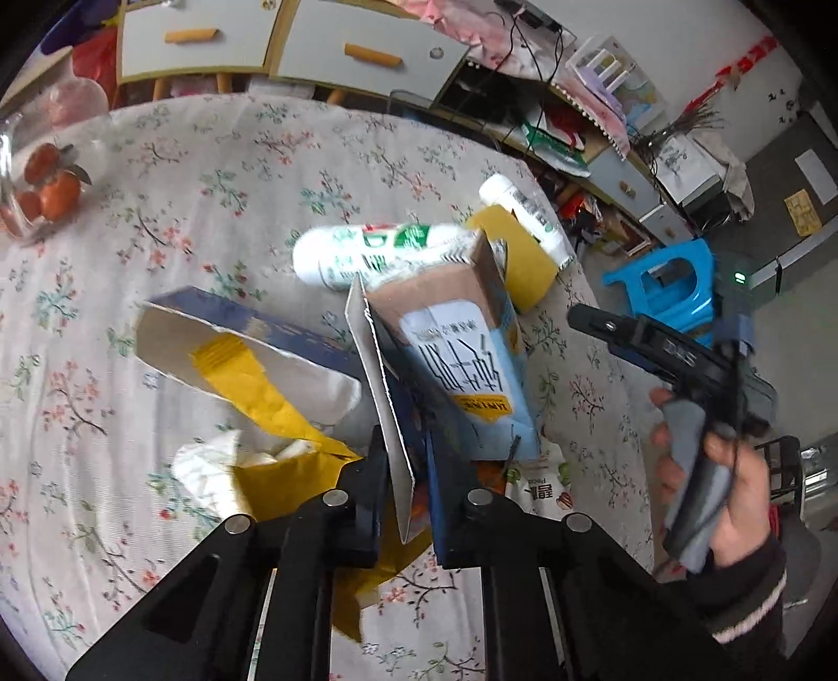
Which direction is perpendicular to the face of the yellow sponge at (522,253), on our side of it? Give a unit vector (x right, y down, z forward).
[0.36, -0.31, -0.88]

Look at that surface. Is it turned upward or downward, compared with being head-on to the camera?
Upward

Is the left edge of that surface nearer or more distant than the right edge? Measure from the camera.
Nearer

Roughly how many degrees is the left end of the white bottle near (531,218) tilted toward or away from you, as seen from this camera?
1° toward me

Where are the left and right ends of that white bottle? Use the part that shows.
(487,178) and (572,260)

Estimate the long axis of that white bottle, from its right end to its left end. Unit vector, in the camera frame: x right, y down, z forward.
[-0.73, -0.69, -0.03]

